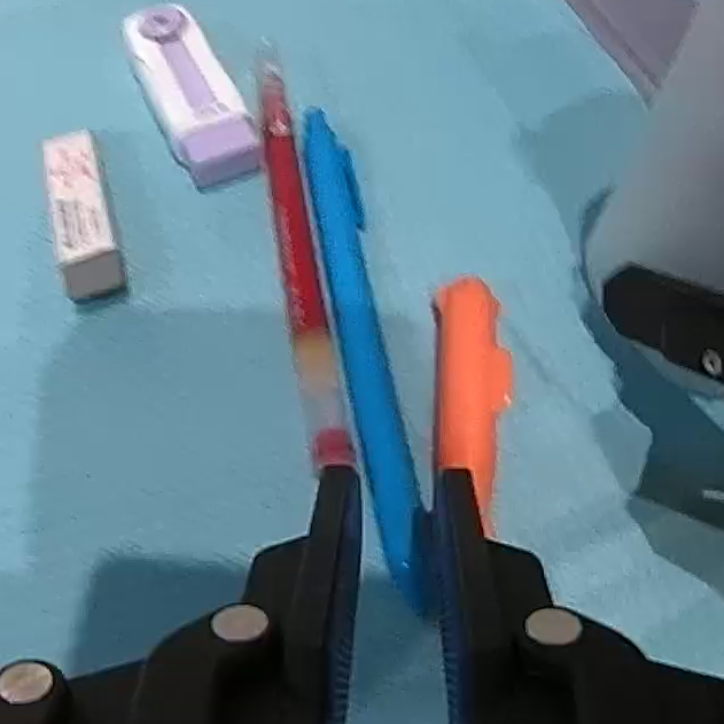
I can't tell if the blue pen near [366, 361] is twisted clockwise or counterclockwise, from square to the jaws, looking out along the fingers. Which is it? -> counterclockwise
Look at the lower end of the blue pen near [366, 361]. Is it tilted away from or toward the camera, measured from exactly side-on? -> toward
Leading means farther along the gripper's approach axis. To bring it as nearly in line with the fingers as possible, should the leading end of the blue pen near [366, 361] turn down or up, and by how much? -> turn it 45° down
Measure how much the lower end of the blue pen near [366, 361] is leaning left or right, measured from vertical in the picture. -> 12° right
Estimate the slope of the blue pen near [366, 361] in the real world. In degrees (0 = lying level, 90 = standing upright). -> 1°
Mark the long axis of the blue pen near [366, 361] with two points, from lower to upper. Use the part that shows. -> [421, 614] and [316, 108]
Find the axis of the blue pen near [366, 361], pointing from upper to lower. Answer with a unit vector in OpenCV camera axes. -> [0.18, 0.89, -0.43]
